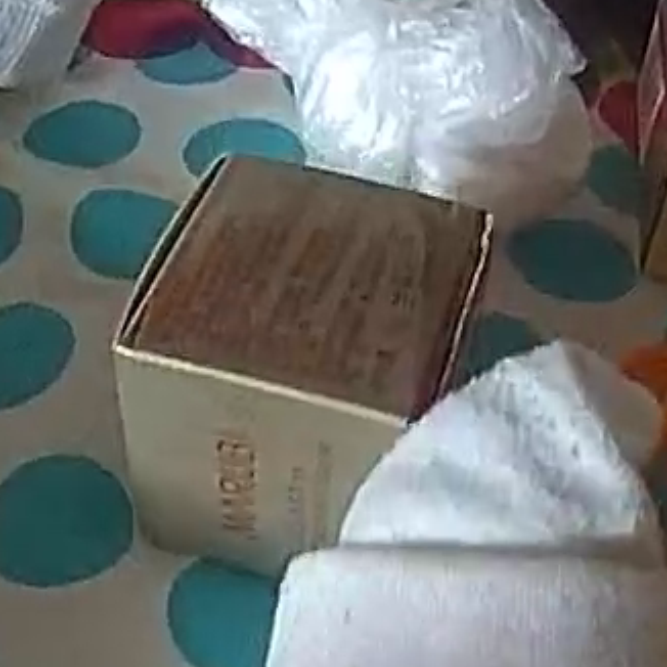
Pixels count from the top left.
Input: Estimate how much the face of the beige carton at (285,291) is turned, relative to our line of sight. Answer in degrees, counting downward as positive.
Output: -44
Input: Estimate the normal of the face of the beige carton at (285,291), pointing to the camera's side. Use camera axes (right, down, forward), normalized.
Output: x=0.01, y=-0.67, z=-0.74
